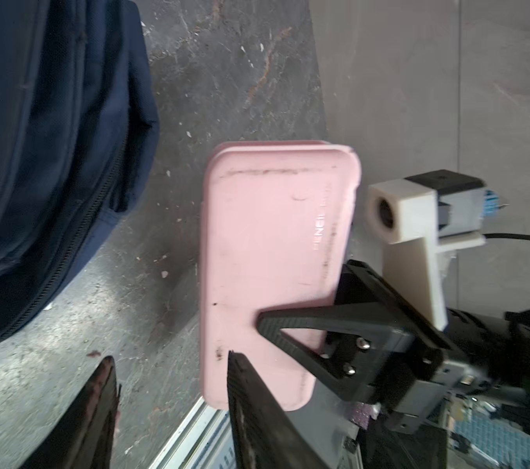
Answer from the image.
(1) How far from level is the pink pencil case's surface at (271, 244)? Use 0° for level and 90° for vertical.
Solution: 47°
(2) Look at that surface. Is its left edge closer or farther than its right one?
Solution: Closer
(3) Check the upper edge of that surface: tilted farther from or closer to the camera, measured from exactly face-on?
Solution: Closer to the camera
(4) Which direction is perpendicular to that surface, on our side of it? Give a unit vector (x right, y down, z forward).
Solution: [0.22, 0.35, -0.91]
